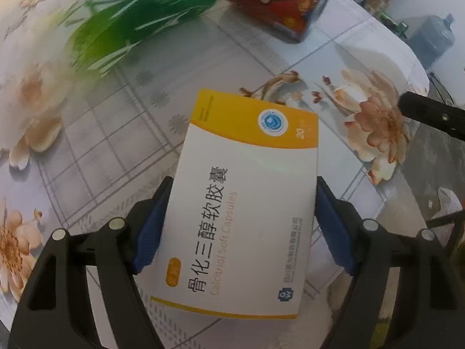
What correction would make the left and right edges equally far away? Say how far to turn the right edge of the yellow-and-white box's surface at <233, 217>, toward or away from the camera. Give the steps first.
Normal (right, down, forward): [0.08, -0.32, -0.94]
Result: Turn it 5° toward the camera

